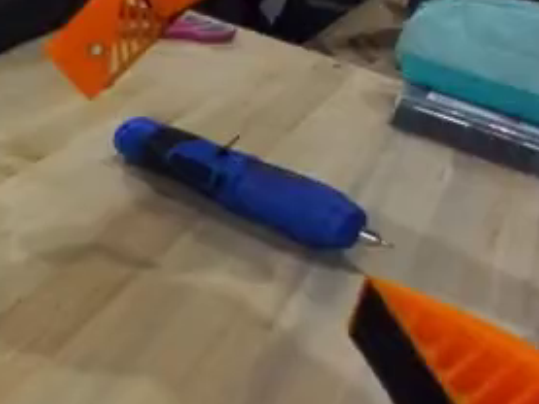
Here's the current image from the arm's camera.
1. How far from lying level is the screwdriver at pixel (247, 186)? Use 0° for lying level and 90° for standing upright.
1°
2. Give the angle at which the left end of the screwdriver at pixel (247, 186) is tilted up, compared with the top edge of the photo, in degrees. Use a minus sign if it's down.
23
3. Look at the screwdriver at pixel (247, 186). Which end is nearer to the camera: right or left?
right
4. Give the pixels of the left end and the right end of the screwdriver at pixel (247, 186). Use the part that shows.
(117, 130) and (388, 248)
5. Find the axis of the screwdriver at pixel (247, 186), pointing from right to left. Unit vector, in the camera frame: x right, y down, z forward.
(-0.88, -0.42, 0.22)
